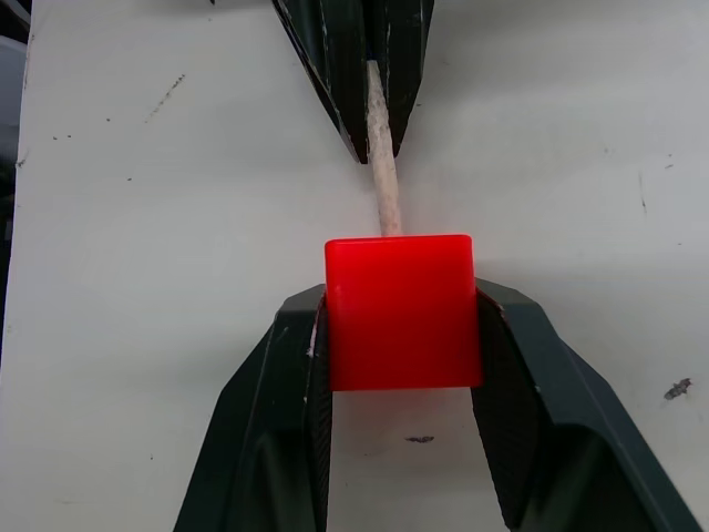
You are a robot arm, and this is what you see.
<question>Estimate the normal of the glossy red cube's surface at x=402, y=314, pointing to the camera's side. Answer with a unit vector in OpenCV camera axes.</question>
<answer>x=-0.07, y=-0.16, z=-0.99</answer>
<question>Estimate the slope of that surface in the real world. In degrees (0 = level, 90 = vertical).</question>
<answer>5°.</answer>
